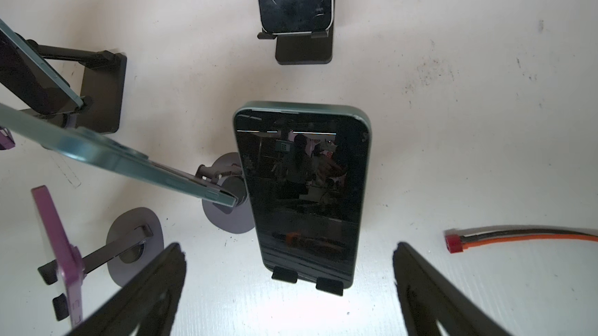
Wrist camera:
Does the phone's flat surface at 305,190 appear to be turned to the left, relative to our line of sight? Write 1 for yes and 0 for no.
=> 1
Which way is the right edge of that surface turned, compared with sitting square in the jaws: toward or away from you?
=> Toward me.
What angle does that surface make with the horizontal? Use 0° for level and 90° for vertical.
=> 45°.
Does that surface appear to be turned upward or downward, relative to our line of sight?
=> Downward.
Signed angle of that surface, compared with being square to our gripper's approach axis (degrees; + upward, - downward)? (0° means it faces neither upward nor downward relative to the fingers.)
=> -6
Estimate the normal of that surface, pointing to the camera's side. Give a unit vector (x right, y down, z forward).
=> x=-0.25, y=0.64, z=-0.72
